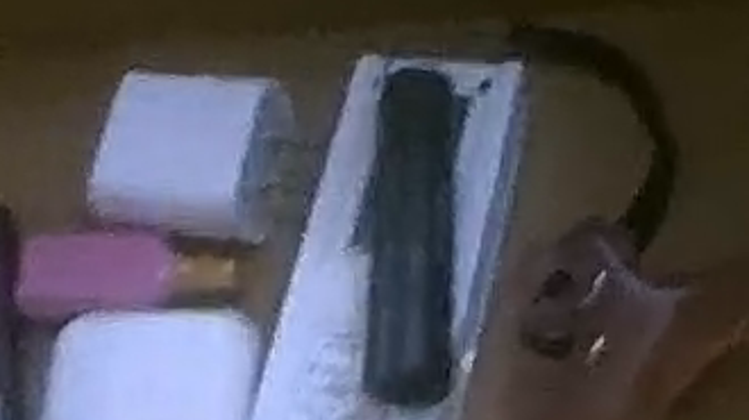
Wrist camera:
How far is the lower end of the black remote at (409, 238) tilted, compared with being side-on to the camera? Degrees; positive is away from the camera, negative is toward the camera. -34
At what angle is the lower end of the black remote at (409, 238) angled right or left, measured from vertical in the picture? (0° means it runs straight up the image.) 2 deg left.
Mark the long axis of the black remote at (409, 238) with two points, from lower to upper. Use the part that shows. (402, 409) and (416, 67)
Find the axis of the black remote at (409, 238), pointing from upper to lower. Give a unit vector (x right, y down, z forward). [-0.05, 0.82, -0.57]
